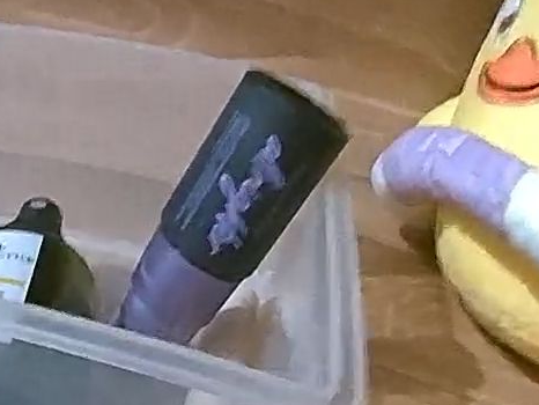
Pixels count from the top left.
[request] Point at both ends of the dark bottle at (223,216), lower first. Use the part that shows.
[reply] (138,339) and (306,95)
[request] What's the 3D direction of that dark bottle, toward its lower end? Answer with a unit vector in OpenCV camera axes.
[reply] (-0.56, 0.76, 0.33)
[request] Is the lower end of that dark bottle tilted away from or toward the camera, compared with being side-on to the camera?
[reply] away
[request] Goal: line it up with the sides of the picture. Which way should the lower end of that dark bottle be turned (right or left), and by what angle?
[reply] turn it 34 deg right
